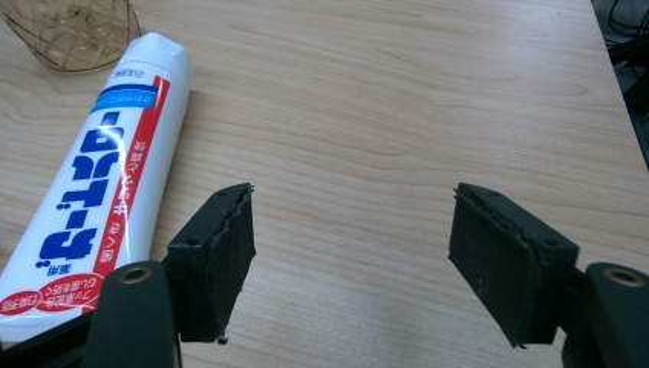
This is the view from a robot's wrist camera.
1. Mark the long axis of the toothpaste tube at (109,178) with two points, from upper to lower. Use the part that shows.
(176,43) and (27,343)
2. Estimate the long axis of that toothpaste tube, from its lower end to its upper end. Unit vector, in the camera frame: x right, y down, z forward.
x=0.15, y=-0.88, z=0.44
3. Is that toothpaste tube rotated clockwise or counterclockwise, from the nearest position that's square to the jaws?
Clockwise
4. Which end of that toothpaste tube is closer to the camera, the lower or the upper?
The lower end
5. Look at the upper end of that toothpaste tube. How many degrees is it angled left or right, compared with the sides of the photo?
26 deg right
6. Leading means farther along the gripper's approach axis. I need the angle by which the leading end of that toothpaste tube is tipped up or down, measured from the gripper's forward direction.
46 deg up
